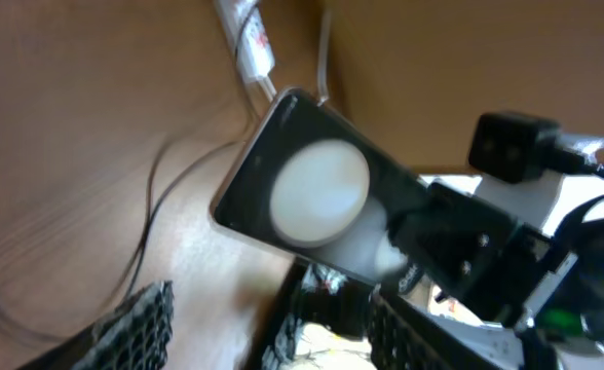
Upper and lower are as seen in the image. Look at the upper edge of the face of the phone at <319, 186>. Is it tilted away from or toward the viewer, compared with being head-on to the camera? toward
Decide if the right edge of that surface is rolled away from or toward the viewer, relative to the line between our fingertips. away
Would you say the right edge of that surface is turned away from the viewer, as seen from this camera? yep
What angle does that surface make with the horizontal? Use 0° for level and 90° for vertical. 43 deg
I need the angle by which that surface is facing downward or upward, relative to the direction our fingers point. up by 1 deg
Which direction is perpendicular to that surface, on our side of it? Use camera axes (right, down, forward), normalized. x=0.41, y=0.40, z=-0.82
